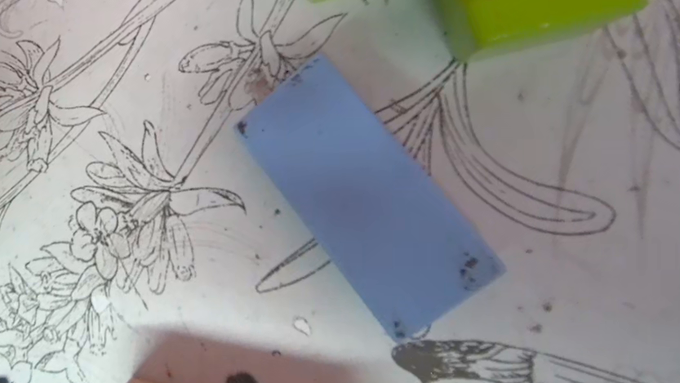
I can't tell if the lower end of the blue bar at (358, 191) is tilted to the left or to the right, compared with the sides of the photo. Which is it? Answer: Right
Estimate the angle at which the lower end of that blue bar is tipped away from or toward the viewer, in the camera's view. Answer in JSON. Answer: {"direction": "away", "degrees": 5}
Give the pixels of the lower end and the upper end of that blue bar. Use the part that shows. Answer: (454, 314) and (277, 86)
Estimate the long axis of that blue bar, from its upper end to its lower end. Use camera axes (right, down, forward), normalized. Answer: [0.60, 0.80, 0.06]
